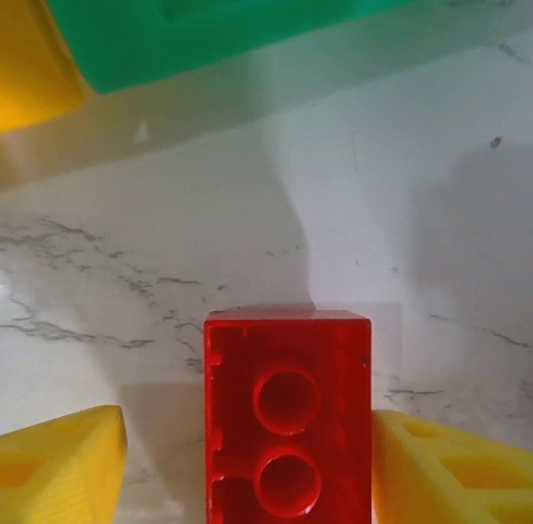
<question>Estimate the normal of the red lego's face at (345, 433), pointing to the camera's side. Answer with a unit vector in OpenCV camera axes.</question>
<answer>x=0.05, y=0.05, z=-1.00</answer>
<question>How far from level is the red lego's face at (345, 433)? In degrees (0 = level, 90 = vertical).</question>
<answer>3°</answer>
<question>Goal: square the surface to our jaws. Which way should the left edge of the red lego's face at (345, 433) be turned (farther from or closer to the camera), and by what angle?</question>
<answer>0°</answer>
